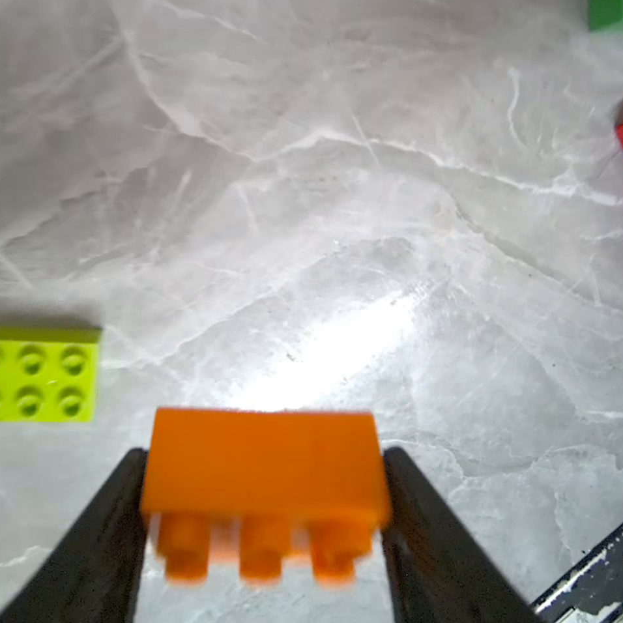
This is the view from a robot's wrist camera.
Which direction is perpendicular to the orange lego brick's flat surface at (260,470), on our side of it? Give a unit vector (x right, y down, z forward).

[0.13, -0.63, -0.77]

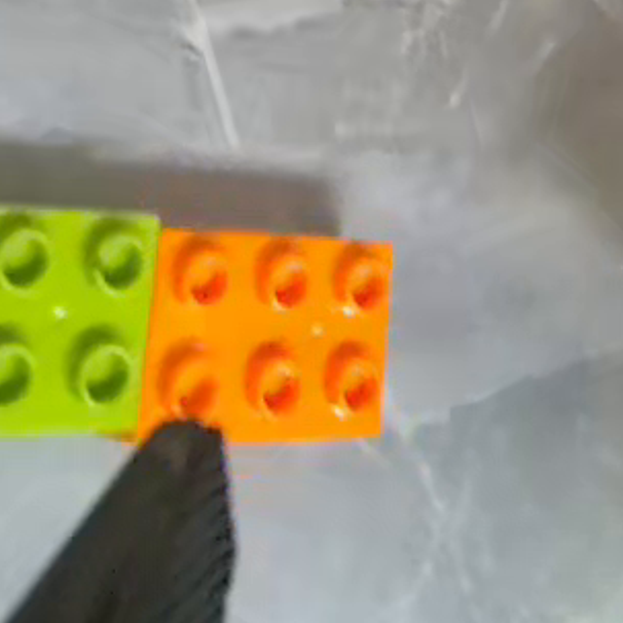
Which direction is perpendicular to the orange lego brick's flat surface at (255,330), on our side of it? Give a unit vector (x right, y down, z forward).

[0.49, 0.02, -0.87]

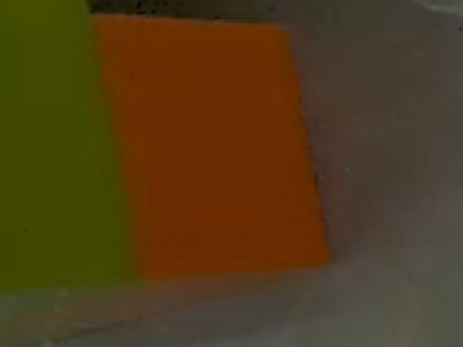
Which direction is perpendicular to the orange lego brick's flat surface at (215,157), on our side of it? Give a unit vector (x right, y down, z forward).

[0.47, -0.21, -0.86]

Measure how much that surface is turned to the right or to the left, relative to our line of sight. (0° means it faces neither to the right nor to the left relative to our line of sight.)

29° right

